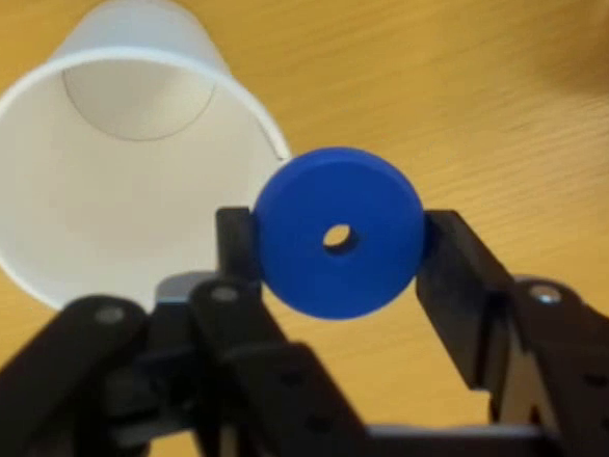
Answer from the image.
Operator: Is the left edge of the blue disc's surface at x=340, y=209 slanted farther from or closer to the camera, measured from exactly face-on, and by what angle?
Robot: 10° closer
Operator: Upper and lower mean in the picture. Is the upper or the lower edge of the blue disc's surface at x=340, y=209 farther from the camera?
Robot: Lower
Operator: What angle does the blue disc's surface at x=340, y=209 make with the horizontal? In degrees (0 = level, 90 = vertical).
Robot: 15°
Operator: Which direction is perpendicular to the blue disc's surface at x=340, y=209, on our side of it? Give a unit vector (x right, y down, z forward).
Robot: x=0.12, y=0.31, z=-0.94
